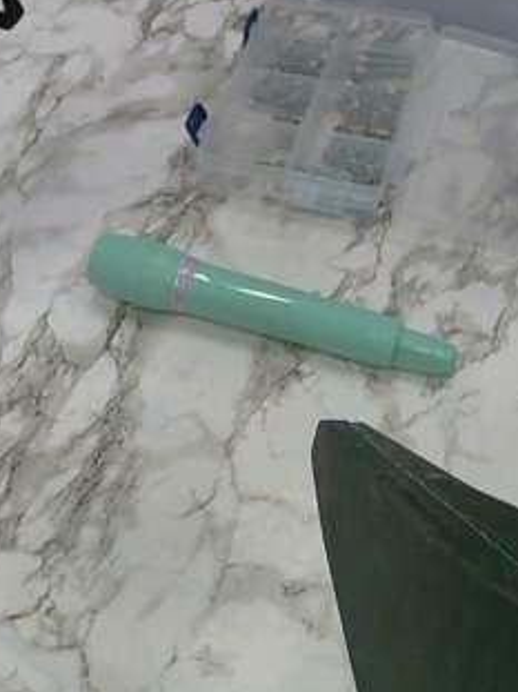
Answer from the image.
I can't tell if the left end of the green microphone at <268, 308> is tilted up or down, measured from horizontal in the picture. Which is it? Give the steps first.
Ends: left <90, 255>; right <457, 365>
Result: Up
